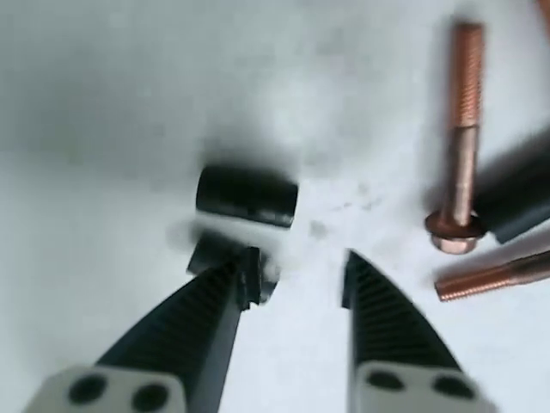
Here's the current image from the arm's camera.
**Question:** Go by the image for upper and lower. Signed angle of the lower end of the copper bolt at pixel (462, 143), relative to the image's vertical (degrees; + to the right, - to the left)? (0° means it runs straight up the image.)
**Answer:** -4

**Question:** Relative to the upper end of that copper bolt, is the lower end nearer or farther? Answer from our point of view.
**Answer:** farther

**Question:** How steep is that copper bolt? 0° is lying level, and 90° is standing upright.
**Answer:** 5 degrees

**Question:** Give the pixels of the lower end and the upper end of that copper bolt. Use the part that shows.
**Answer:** (454, 253) and (471, 22)

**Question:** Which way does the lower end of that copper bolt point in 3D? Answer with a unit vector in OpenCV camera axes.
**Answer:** (0.11, 0.92, 0.39)

